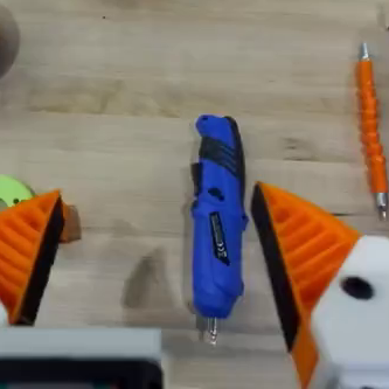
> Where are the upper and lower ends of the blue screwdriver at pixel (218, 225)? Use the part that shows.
(219, 114) and (217, 344)
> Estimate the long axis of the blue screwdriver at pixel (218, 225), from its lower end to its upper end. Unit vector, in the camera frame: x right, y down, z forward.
[0.03, -0.95, 0.31]
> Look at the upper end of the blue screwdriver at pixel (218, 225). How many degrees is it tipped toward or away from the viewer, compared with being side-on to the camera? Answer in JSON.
{"direction": "away", "degrees": 15}
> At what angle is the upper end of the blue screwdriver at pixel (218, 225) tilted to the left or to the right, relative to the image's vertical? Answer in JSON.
{"direction": "right", "degrees": 1}
